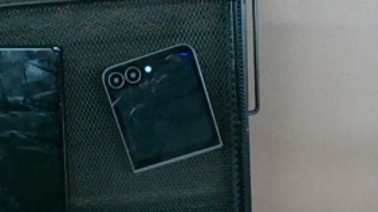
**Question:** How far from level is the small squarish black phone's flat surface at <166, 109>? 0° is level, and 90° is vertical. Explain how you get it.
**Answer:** Normal (right, down, forward): (0.07, 0.27, -0.96)
Up: (0.04, 0.13, -0.99)
Result: 8°

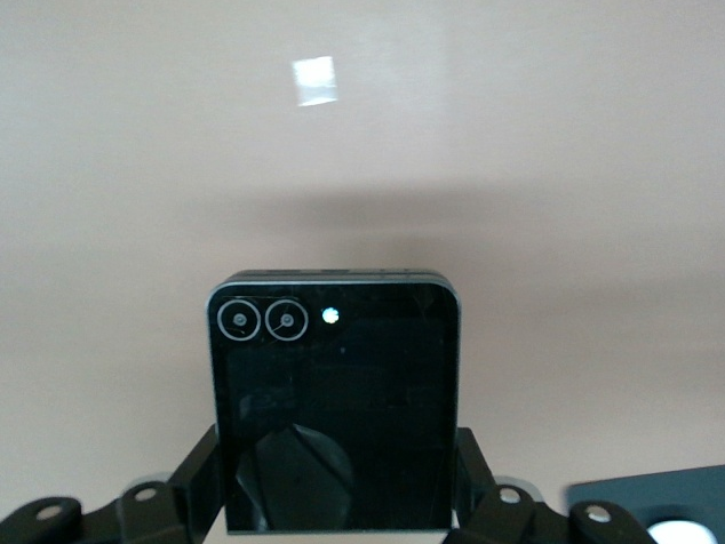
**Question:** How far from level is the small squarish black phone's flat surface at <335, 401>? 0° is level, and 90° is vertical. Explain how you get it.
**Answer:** Normal (right, down, forward): (-0.01, 0.20, -0.98)
Up: (-0.06, 0.30, -0.95)
Result: 7°

